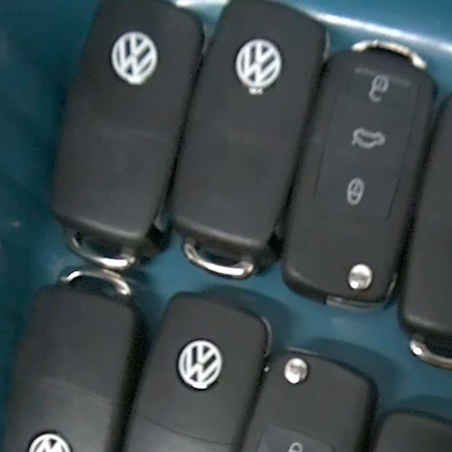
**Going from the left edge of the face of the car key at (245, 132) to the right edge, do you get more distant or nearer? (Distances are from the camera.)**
nearer

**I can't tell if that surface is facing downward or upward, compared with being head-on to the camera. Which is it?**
upward

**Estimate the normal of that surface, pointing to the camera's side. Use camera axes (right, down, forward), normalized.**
x=-0.27, y=-0.33, z=-0.90

